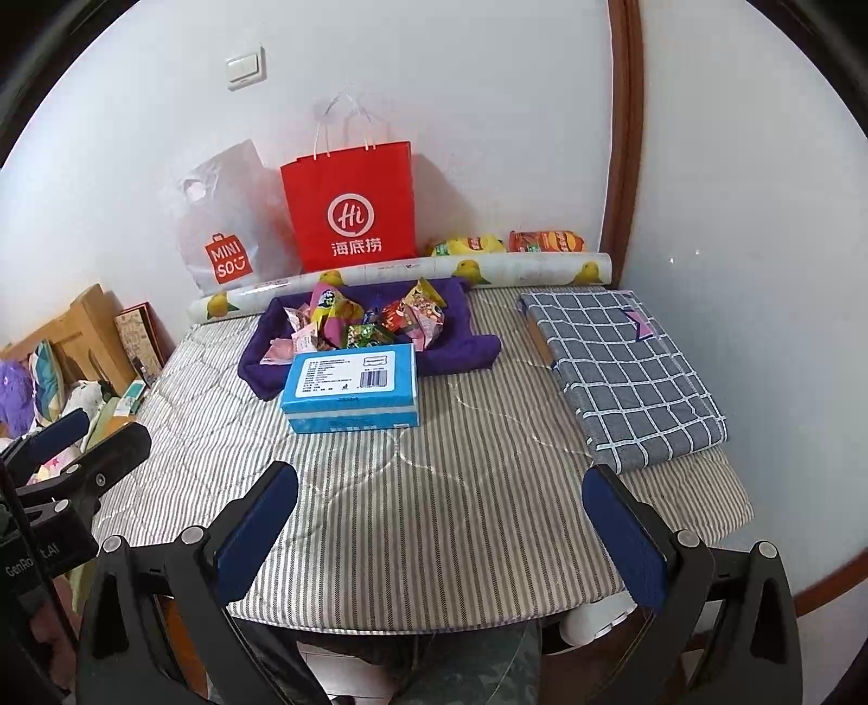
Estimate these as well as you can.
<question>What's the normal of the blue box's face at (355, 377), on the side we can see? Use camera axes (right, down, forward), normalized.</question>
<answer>(-0.04, -0.74, -0.67)</answer>
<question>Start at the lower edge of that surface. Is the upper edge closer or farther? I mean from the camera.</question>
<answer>farther</answer>
